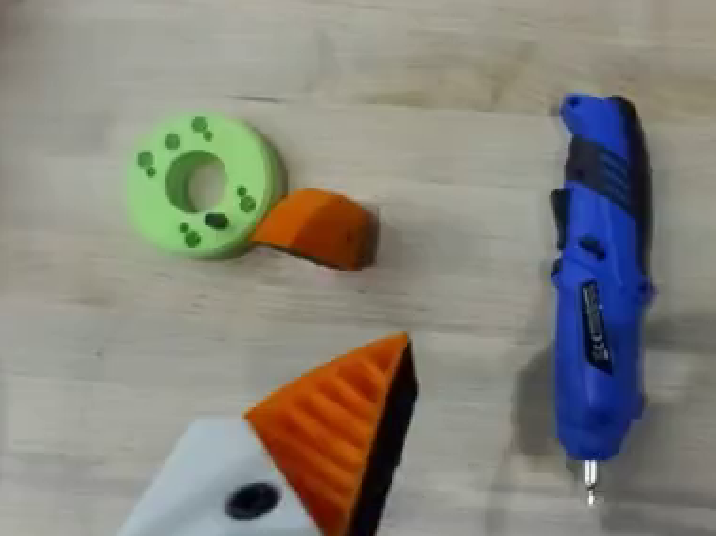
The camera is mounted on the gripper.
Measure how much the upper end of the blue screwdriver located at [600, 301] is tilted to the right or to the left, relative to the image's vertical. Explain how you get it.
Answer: Ends: upper [612, 96]; lower [588, 504]
Result: 3° right
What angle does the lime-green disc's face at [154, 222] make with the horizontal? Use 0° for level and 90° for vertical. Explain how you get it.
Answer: Normal (right, down, forward): [-0.33, -0.14, -0.93]
Up: [-0.33, -0.14, -0.93]
Result: 0°
